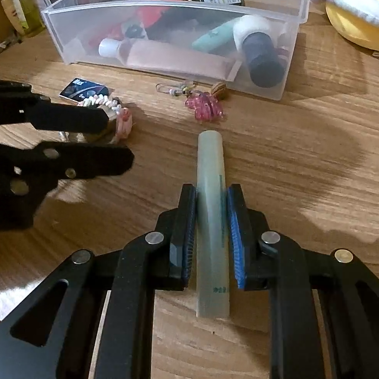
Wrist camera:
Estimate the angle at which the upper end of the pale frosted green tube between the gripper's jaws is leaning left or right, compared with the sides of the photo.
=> Left by 1 deg
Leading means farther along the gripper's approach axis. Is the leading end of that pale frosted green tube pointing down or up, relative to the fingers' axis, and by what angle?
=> Up by 37 deg
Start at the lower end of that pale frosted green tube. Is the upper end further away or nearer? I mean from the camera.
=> Further away
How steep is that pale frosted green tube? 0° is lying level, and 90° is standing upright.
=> 1 deg
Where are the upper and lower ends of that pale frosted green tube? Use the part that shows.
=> column 210, row 130 and column 212, row 317
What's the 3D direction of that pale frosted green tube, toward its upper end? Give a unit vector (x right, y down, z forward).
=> (0.04, -0.91, 0.42)
